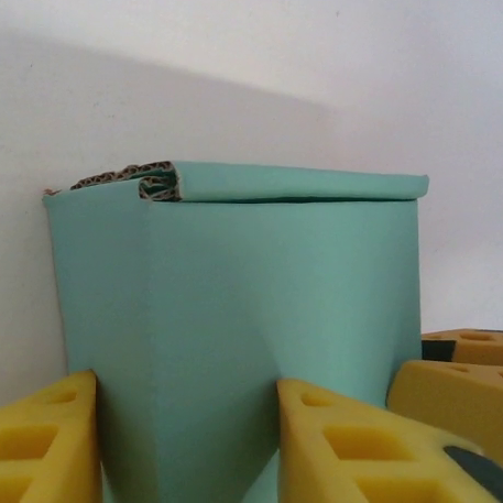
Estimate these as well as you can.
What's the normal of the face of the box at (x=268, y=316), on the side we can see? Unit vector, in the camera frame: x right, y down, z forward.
[0.76, 0.05, -0.65]
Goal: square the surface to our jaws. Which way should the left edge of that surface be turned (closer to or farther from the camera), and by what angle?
turn it 42° farther from the camera
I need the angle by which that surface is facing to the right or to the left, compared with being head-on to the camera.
52° right
